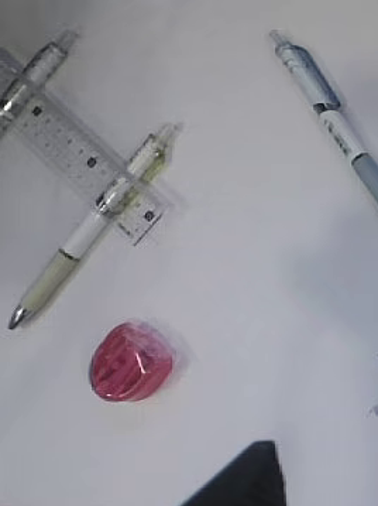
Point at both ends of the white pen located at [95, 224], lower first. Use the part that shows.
[12, 330] and [173, 126]

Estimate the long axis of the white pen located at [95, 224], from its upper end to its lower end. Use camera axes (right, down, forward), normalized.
(-0.59, 0.79, 0.14)

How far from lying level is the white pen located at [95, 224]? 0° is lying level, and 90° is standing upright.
0°.

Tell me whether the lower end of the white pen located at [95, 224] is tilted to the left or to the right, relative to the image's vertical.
To the left.

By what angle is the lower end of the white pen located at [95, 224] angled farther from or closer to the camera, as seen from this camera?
Farther from the camera by 11°.

